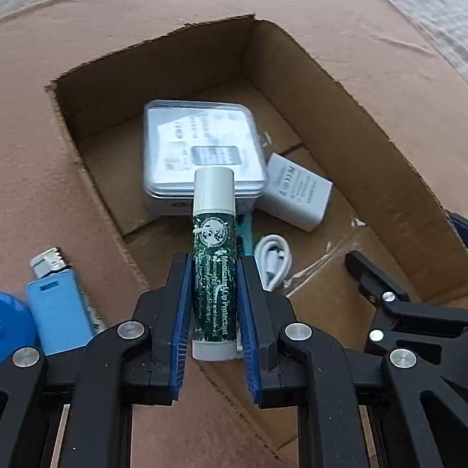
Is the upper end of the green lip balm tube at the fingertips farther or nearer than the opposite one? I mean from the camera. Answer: Farther.
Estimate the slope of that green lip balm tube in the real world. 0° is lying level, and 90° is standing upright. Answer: 6 deg.
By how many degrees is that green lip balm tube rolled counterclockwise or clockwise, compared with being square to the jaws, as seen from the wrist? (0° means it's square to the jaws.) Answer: 0 deg.
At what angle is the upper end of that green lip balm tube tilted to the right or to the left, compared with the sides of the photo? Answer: 0 deg.
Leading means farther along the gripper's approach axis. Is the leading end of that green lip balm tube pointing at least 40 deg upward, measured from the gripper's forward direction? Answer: Yes.
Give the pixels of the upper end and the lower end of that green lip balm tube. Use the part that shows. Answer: (216, 165) and (215, 361)
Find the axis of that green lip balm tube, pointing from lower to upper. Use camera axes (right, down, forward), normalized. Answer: (-0.01, -0.97, 0.23)
